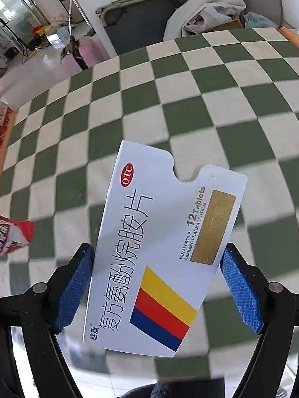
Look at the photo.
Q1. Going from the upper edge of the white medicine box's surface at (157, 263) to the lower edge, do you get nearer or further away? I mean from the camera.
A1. further away

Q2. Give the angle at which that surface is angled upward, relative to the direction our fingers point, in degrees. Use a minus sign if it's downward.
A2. 10

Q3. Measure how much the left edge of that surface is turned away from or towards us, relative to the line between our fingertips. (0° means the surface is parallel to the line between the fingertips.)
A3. towards by 3 deg

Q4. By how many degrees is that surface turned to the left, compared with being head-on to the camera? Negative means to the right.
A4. -4

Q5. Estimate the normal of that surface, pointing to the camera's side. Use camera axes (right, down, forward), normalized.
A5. [0.02, 0.12, -0.99]

